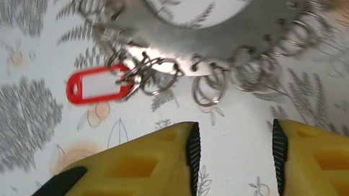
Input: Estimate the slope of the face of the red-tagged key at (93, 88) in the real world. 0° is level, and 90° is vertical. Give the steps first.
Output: Normal (right, down, forward): [-0.44, 0.03, -0.90]
Up: [-0.42, 0.03, -0.91]
Result: 1 degree.
